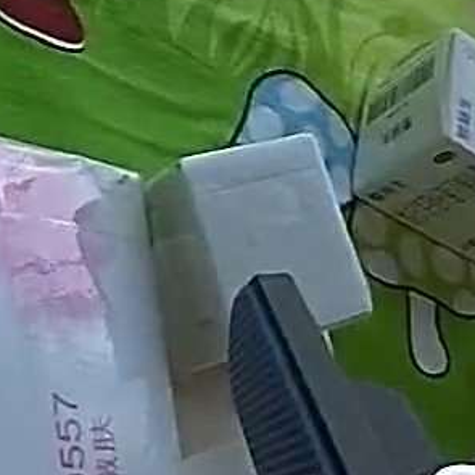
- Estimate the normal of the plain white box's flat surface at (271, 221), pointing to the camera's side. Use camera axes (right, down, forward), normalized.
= (0.46, -0.25, -0.85)
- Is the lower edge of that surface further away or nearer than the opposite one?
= Nearer
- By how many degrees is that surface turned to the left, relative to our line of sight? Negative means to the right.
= -30
